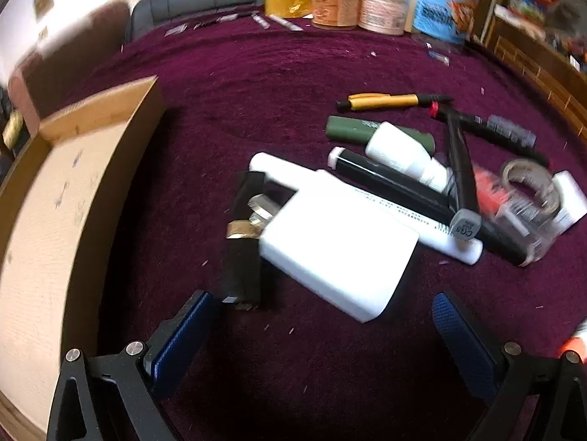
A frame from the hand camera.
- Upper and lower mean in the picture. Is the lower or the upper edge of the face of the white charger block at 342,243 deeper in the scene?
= upper
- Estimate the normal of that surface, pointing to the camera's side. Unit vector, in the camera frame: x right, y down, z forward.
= x=0.01, y=-0.42, z=-0.91
